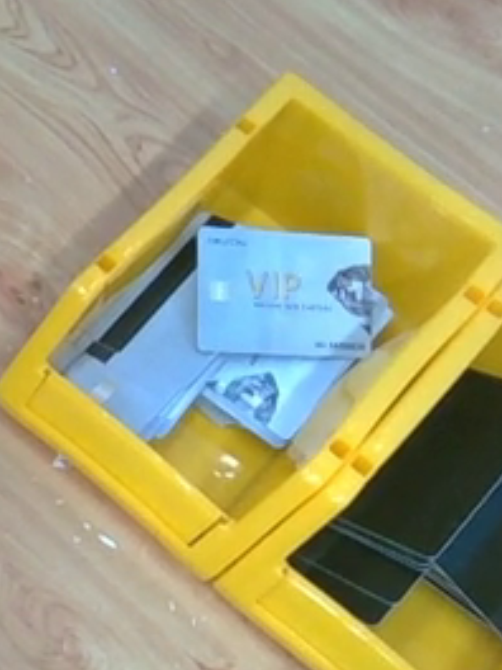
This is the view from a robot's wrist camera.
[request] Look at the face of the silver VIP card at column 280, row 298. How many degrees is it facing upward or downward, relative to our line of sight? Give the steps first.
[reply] Normal (right, down, forward): (0.57, -0.10, -0.81)
Result: 9° up.
